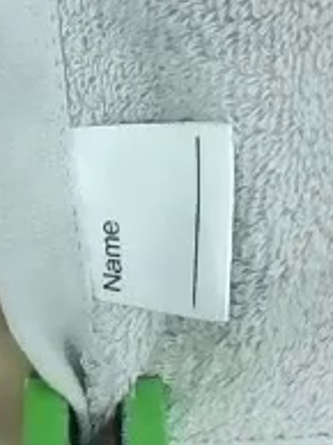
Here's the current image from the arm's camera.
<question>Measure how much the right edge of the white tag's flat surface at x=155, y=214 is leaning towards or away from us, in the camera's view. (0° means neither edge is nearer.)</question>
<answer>Away from us by 7 degrees</answer>
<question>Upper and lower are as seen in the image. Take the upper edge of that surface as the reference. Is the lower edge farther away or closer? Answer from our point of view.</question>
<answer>Farther away</answer>
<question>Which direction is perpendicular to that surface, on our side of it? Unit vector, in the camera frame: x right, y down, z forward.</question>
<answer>x=0.12, y=0.39, z=-0.91</answer>
